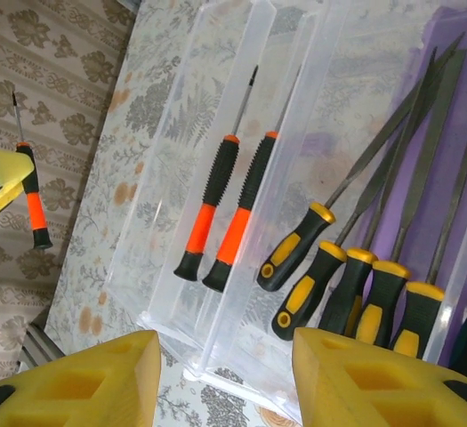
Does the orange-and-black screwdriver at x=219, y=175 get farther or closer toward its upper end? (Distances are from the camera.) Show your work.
Ends: upper x=256, y=66; lower x=184, y=279
Axis, lower to upper (right, down, forward): [0.31, -0.95, 0.09]
Result: farther

